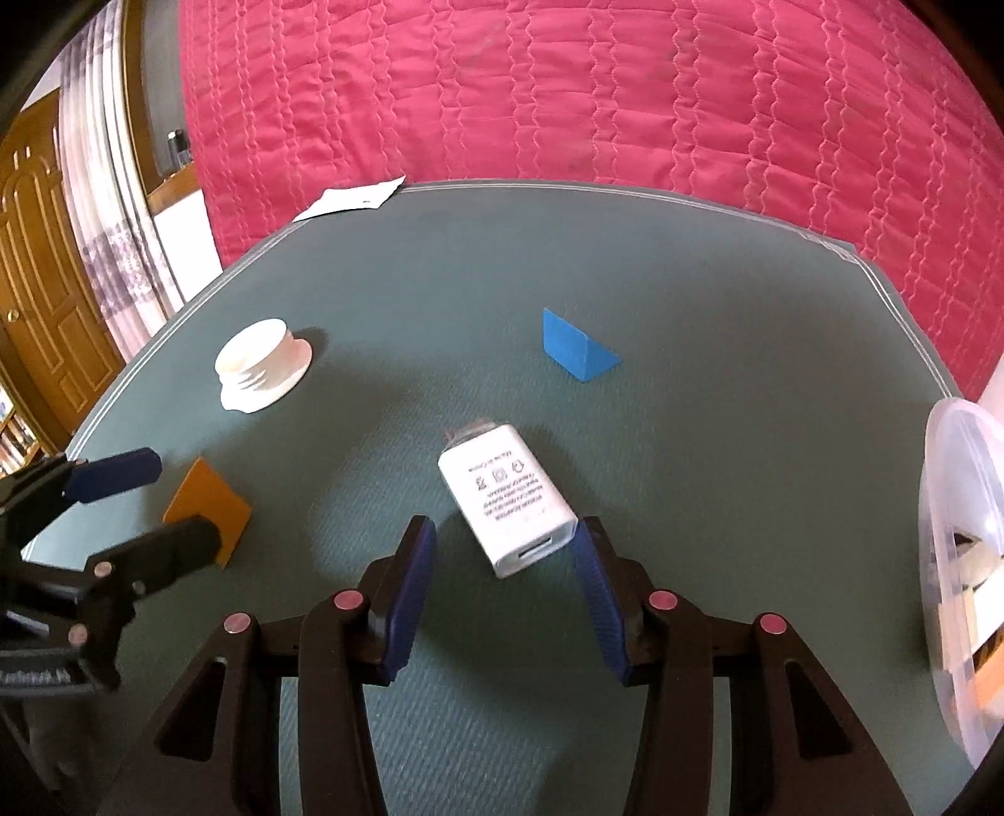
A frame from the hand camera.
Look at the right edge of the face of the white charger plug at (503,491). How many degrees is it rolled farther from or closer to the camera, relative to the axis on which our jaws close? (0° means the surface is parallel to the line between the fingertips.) 6° closer
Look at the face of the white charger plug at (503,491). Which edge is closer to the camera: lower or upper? Lower
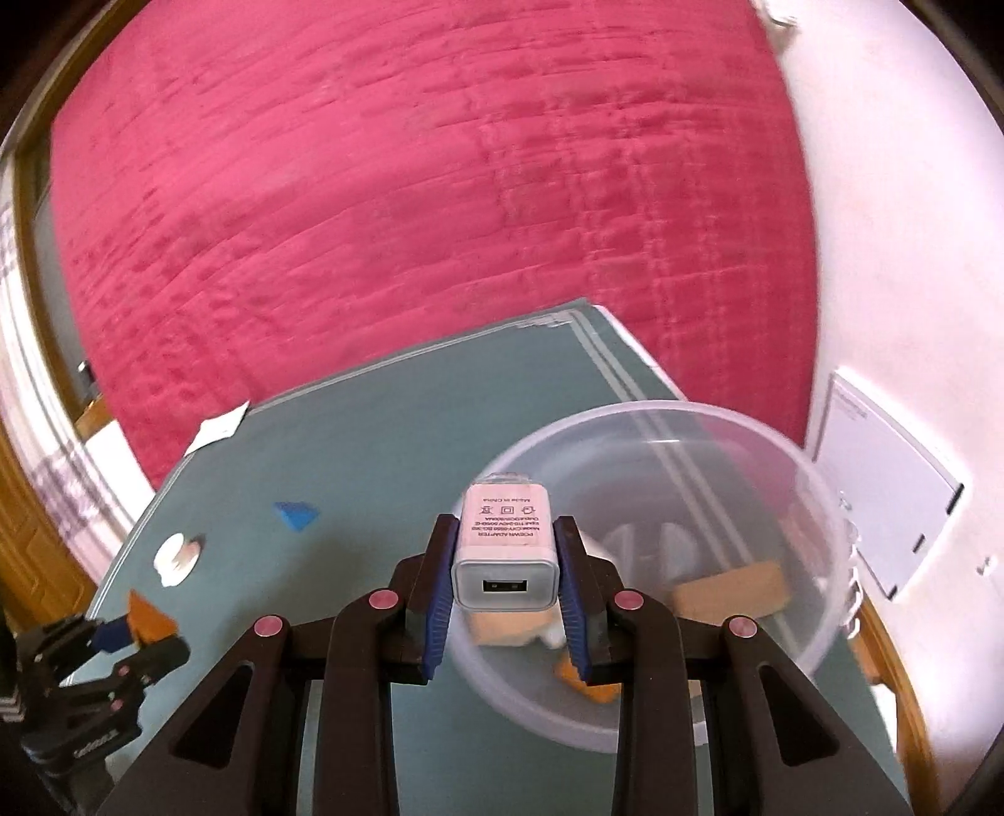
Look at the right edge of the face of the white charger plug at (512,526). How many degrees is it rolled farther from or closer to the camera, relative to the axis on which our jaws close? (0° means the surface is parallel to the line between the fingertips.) 2° closer
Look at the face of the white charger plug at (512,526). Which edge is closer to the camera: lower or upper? Lower
